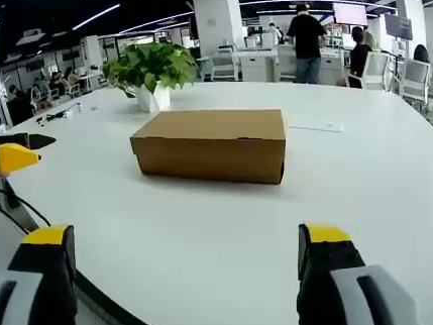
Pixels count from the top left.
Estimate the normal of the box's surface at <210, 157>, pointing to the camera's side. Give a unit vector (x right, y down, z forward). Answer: (-0.23, 0.56, -0.80)
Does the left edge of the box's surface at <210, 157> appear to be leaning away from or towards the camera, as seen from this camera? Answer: Away.
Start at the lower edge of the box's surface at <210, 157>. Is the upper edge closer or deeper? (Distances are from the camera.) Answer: Closer.
